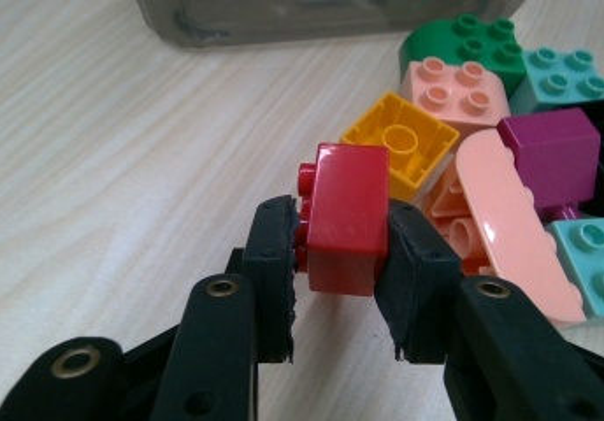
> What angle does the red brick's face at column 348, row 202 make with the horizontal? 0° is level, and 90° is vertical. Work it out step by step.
Normal (right, down, forward): x=-0.03, y=-0.44, z=-0.90
Up: x=0.06, y=-0.49, z=-0.87
Result: 6 deg
